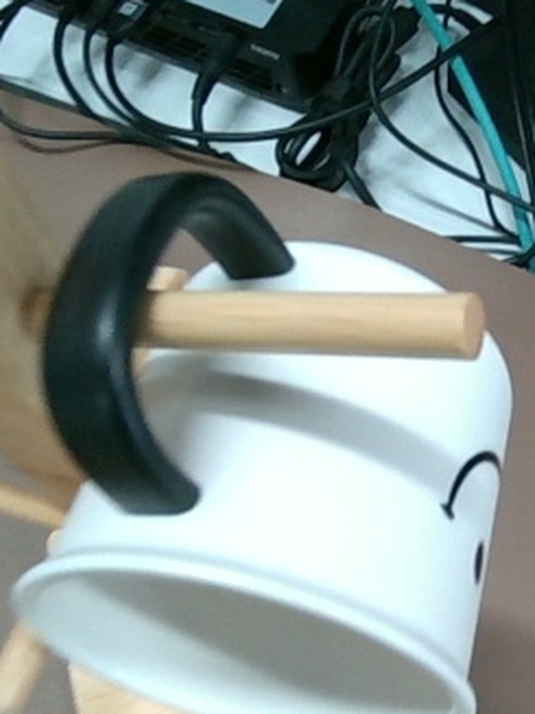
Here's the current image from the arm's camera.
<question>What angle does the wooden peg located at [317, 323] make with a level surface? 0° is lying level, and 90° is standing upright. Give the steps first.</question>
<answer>Ends: right [485, 325]; left [139, 322]
Axis, left to right (right, down, forward): [0.82, 0.01, -0.57]
Up: [-0.12, -0.49, -0.86]
Result: 23°</answer>
